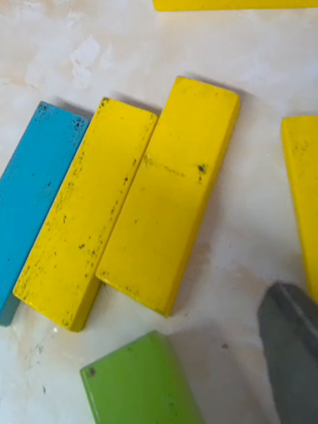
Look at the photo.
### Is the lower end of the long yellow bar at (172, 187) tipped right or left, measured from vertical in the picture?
Left.

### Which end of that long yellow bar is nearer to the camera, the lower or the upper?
The lower end.

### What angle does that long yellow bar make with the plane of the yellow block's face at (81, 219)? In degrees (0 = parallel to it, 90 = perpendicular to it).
0°.

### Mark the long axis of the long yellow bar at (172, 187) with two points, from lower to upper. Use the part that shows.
(132, 299) and (209, 82)

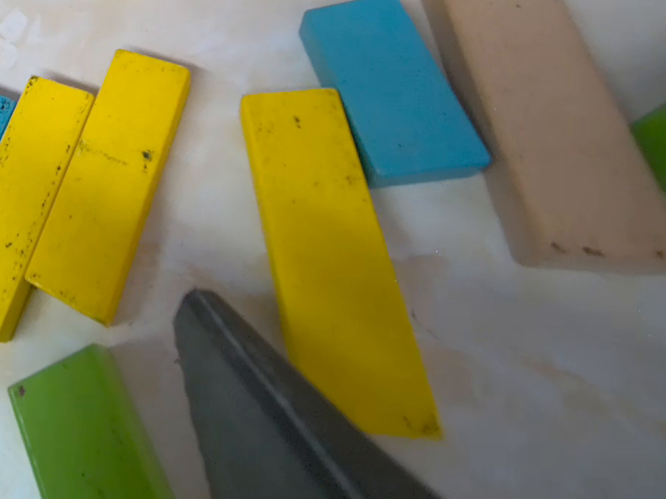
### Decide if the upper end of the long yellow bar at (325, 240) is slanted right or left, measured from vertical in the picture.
Left.

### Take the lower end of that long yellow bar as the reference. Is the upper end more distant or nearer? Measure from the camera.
More distant.

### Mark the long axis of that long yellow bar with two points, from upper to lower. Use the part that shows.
(281, 87) and (382, 435)

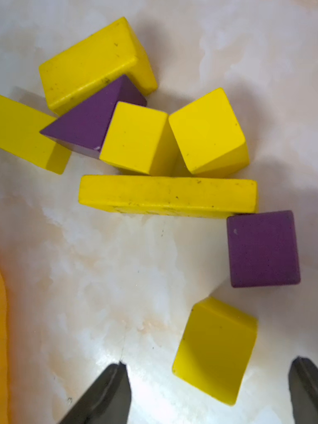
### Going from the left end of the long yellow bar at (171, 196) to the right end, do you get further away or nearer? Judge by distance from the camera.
Nearer.

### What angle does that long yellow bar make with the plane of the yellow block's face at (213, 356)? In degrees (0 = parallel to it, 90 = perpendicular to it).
0°.

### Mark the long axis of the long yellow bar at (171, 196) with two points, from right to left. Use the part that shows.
(257, 199) and (78, 193)

